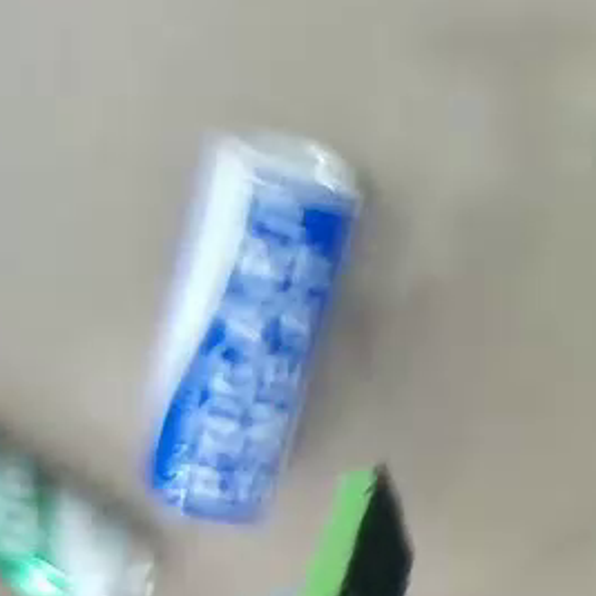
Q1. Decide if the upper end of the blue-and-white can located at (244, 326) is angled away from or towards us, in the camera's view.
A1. Towards

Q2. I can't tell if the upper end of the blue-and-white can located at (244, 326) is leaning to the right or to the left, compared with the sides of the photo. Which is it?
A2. Right

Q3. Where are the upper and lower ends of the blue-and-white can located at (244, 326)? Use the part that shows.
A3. (292, 136) and (208, 519)

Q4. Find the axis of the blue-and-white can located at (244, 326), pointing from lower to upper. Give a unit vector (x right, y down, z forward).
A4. [0.24, -0.92, -0.31]

